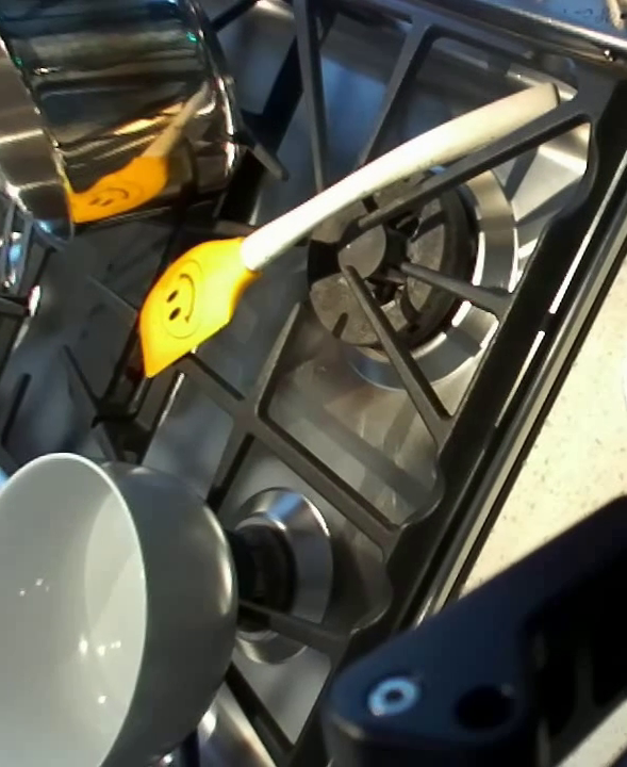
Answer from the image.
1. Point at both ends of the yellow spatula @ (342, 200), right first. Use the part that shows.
(549, 78) and (111, 335)
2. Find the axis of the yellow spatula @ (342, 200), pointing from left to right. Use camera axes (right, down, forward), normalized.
x=0.67, y=-0.36, z=-0.65
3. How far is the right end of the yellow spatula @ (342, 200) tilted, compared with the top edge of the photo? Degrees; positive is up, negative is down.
30
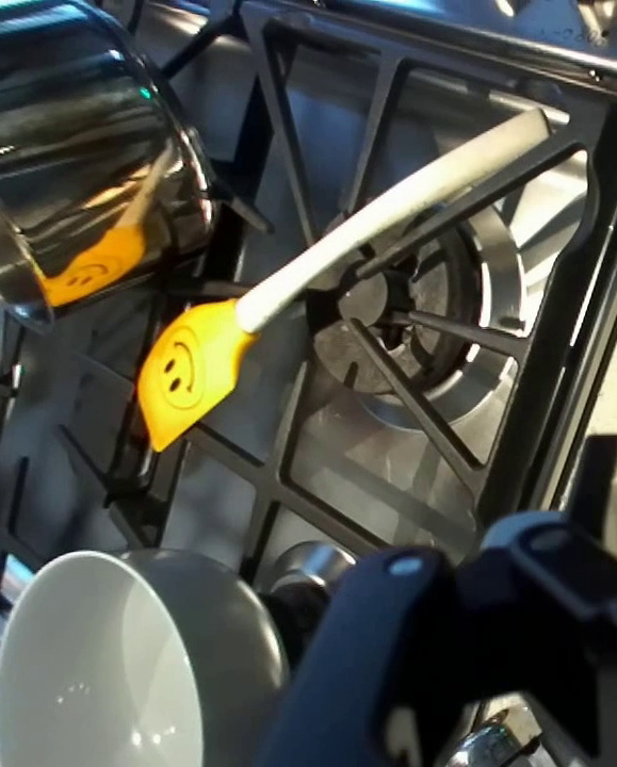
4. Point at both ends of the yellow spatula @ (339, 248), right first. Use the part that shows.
(538, 106) and (111, 411)
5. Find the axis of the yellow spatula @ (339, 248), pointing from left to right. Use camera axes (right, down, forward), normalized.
x=0.62, y=-0.45, z=-0.64
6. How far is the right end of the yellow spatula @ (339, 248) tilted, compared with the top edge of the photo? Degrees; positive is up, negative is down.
35
